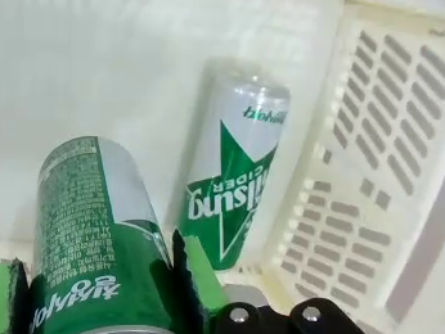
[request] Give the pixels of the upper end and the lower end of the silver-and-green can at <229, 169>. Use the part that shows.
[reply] <249, 71> and <205, 266>
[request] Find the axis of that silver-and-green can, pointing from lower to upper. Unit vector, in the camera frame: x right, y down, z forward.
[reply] [0.20, -0.93, -0.31]
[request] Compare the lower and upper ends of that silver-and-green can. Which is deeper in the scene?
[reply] The lower end.
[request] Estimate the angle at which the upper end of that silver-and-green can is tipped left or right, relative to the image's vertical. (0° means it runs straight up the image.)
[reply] 13 deg right.
